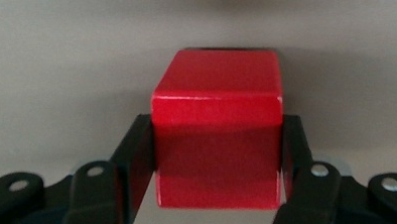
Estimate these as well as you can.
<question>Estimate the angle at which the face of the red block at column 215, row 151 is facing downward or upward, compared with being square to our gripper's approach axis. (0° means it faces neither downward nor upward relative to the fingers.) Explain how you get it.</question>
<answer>Normal (right, down, forward): x=-0.11, y=0.44, z=-0.89
Fingers: x=0.11, y=-0.38, z=0.92
Result: 4° down.</answer>
